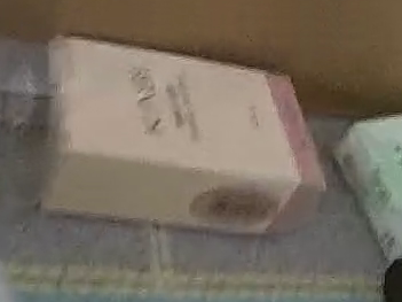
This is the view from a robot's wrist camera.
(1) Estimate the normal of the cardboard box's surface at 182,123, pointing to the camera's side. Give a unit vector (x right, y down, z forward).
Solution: x=0.47, y=-0.59, z=-0.66
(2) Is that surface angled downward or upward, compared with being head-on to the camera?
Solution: up
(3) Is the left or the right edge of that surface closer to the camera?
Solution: left
